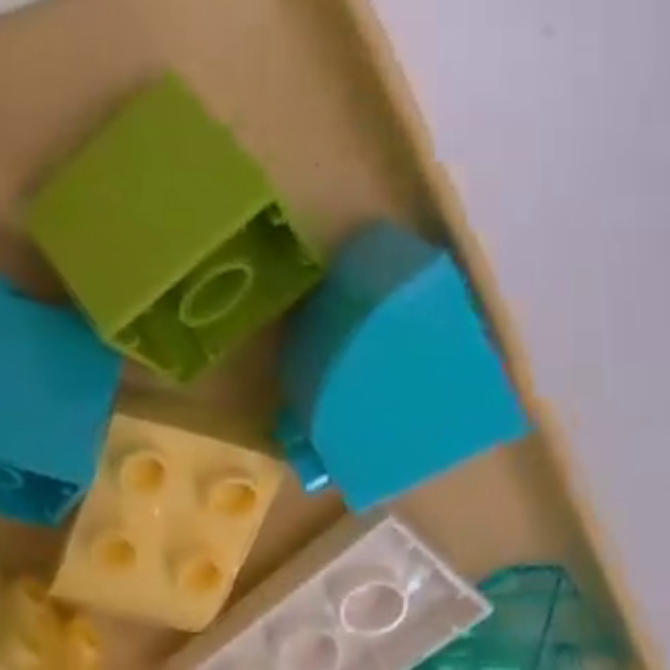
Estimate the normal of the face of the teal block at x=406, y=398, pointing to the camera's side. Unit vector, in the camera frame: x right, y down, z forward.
x=0.24, y=0.31, z=-0.92
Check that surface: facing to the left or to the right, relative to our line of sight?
right
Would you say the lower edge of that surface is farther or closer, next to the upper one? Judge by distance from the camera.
farther
